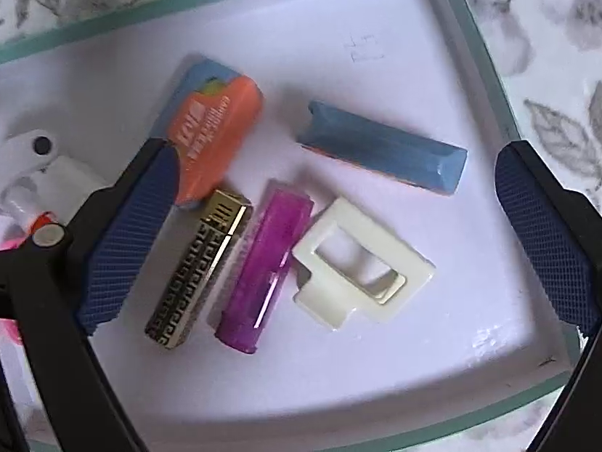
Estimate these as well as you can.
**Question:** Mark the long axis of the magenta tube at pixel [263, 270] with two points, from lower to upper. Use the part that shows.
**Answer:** [233, 349] and [293, 190]

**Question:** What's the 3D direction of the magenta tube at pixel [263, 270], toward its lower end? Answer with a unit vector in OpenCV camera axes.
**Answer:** x=-0.34, y=0.94, z=0.02

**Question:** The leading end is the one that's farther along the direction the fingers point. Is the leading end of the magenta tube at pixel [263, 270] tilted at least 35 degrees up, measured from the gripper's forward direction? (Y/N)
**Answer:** Y

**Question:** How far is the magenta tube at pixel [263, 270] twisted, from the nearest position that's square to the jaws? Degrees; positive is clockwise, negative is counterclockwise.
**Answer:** 24

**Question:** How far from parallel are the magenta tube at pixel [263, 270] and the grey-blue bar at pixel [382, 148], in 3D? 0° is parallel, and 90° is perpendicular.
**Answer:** 88 degrees

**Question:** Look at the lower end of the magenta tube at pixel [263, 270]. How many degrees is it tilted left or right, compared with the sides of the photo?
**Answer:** 21 degrees left

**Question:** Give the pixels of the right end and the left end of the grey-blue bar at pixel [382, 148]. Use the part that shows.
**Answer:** [462, 175] and [302, 119]

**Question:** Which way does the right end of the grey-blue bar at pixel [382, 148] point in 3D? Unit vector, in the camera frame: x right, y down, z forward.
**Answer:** x=0.92, y=0.38, z=-0.06

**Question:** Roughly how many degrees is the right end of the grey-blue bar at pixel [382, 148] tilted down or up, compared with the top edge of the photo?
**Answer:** 20 degrees down

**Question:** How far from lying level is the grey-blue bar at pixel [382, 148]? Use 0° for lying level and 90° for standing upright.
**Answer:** 2 degrees

